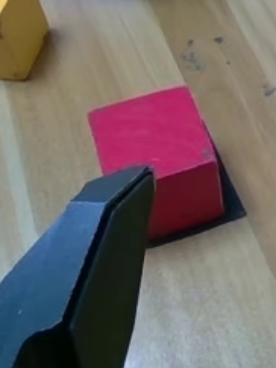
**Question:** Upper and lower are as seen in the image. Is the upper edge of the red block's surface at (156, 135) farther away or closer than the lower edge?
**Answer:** Farther away

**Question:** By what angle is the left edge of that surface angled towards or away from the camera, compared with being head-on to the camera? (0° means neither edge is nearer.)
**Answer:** 12 degrees away

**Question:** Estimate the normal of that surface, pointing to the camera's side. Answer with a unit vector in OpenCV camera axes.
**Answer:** x=-0.19, y=-0.56, z=-0.81

